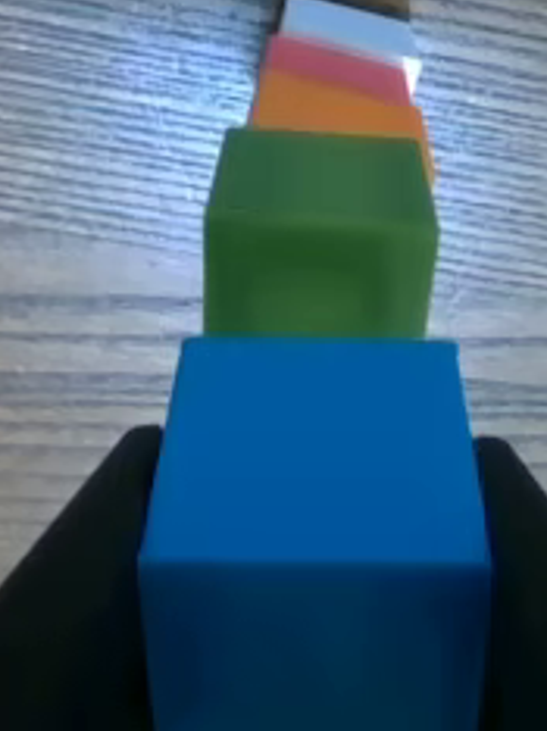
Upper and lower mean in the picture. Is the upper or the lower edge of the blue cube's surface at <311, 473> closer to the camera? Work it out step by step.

Normal (right, down, forward): (0.00, -0.72, -0.70)
Result: the lower edge

